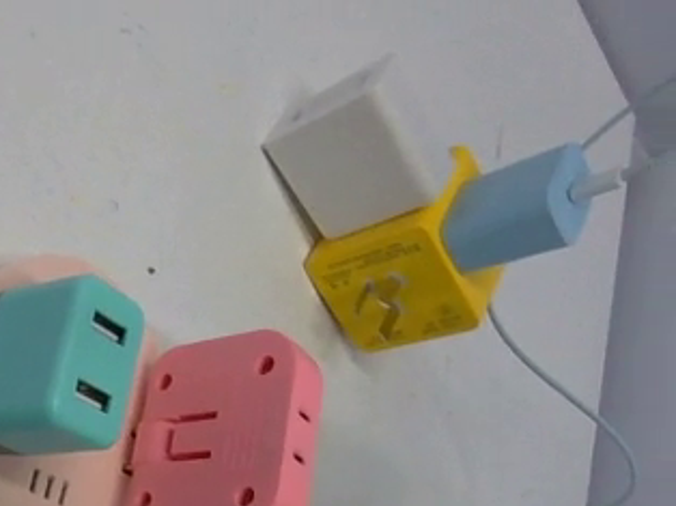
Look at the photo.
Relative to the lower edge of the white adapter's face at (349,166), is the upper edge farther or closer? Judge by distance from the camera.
closer
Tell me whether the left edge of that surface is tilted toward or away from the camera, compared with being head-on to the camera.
away
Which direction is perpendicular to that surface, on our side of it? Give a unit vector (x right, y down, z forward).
x=-0.32, y=0.57, z=-0.76
